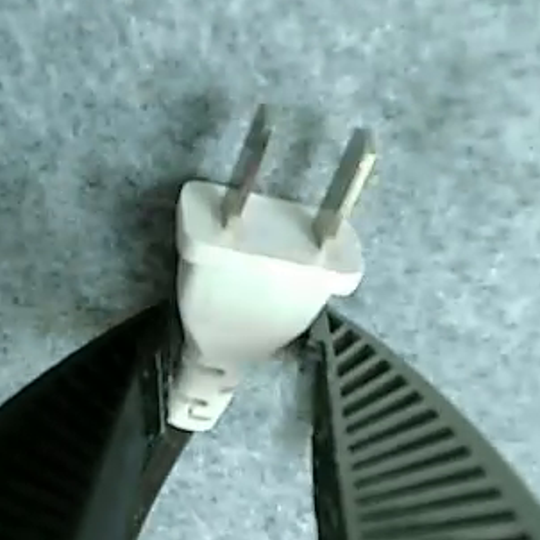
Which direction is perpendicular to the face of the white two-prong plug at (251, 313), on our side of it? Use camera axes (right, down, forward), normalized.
x=0.02, y=0.68, z=-0.74
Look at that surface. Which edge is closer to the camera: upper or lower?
upper
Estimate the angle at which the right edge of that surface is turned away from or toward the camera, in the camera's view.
0°
